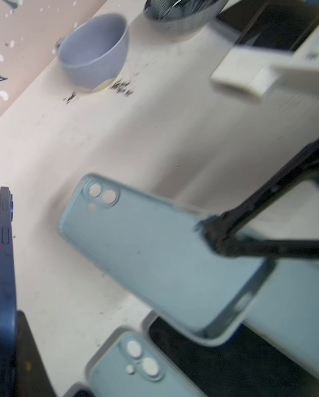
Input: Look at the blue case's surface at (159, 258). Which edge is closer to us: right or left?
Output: The right edge
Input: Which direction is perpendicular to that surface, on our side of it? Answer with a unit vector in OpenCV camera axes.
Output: x=-0.16, y=-0.31, z=-0.94
